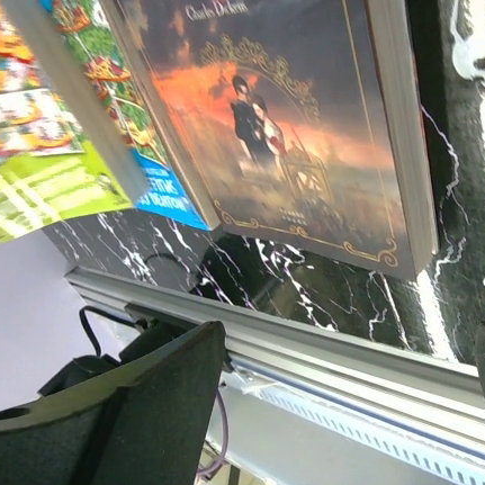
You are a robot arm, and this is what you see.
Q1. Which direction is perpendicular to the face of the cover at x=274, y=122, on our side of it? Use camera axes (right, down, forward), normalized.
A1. [-0.67, 0.58, -0.46]

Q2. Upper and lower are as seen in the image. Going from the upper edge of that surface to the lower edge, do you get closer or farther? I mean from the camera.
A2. Farther

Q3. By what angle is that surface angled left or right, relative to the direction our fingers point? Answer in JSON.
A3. {"direction": "left", "degrees": 33}

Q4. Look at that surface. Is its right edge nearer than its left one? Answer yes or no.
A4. Yes

